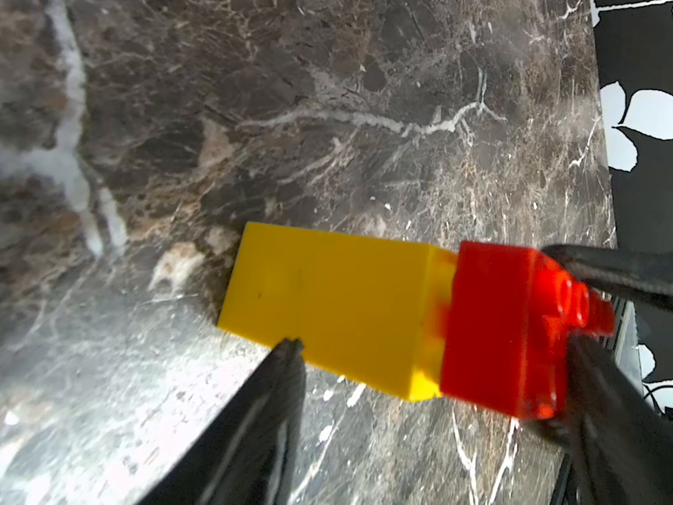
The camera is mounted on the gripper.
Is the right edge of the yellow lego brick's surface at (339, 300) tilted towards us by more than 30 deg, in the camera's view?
yes
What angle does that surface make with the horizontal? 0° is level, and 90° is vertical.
89 deg
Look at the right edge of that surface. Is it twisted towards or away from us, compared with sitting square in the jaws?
towards us
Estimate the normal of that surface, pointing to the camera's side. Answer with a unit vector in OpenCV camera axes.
(-0.68, -0.12, -0.72)
